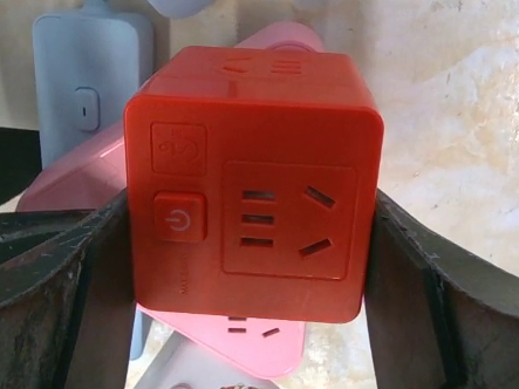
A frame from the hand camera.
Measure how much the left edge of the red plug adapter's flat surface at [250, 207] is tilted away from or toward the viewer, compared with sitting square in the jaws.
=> away by 3 deg
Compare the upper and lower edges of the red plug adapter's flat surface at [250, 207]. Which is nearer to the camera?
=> upper
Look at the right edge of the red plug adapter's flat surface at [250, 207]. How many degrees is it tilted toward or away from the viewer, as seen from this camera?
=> toward by 4 deg
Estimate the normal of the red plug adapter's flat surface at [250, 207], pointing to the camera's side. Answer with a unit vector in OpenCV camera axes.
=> [-0.05, 0.41, -0.91]
